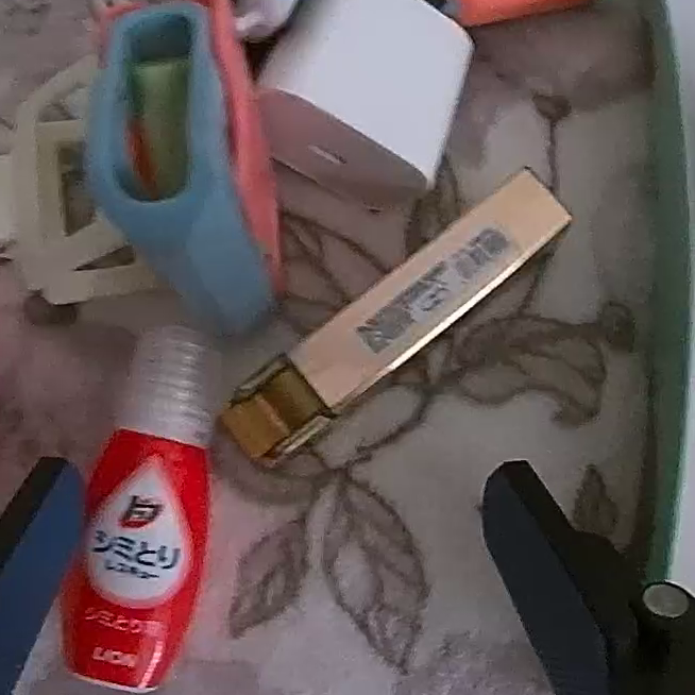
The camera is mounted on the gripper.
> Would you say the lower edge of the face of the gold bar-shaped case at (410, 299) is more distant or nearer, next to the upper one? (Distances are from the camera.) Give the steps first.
Normal (right, down, forward): (0.00, -0.17, -0.99)
Result: nearer
